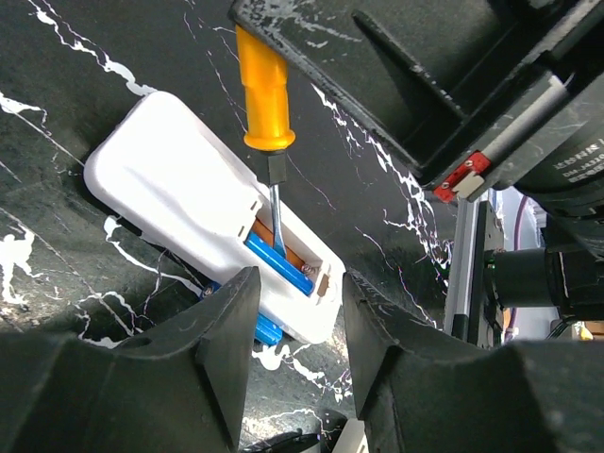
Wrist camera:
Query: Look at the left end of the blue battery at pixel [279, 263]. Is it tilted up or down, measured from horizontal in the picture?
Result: up
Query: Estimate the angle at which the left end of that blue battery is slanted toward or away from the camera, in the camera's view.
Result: 32 degrees toward the camera
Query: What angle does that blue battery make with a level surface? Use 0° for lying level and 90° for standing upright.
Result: 1 degree
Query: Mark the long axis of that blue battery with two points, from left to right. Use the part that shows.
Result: [246, 237] and [312, 290]
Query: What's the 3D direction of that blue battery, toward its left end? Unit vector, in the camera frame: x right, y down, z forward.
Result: [-0.63, -0.59, -0.51]
